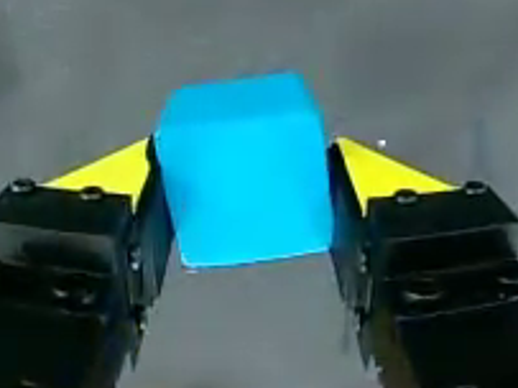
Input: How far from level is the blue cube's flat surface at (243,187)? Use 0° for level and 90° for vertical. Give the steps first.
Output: Normal (right, down, forward): (0.01, 0.39, -0.92)
Up: (0.01, 0.39, -0.92)
Result: 0 degrees.
